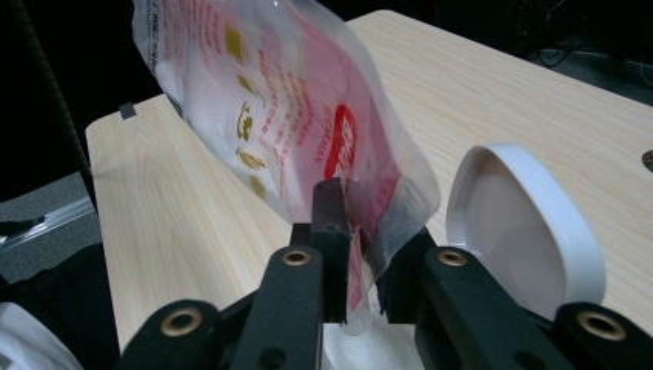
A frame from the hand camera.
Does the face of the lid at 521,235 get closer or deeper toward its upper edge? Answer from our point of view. closer
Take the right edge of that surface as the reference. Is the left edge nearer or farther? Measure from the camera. farther
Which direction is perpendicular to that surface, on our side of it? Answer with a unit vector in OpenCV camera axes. (-0.99, 0.13, -0.04)
